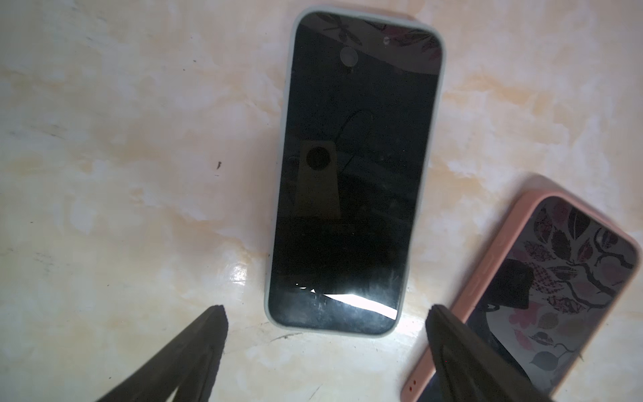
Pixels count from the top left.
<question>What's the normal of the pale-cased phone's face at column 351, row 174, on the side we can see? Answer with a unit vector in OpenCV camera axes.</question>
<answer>(0.02, 0.17, -0.99)</answer>
